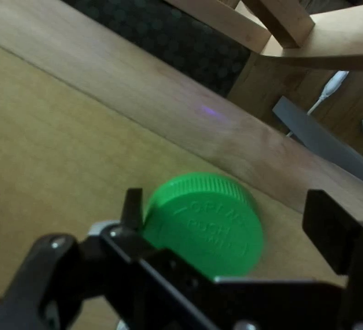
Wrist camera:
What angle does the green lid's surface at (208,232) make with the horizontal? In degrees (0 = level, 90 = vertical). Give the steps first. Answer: Normal (right, down, forward): x=0.07, y=0.39, z=-0.92
Up: x=0.03, y=0.42, z=-0.91
Result: 3°
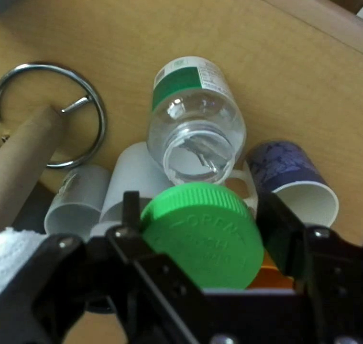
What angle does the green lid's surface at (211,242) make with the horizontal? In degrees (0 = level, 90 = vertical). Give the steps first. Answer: Normal (right, down, forward): x=0.04, y=0.33, z=-0.94
Up: x=0.06, y=0.53, z=-0.85
Result: 13°
